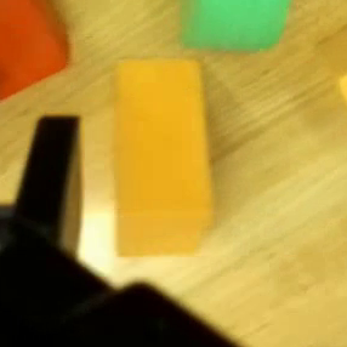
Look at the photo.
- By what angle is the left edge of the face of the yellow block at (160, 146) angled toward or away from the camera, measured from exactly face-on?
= 1° toward the camera
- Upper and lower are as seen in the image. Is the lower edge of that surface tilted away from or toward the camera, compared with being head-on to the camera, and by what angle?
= 19° toward the camera
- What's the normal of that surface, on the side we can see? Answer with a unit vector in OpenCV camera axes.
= (0.04, -0.30, -0.95)
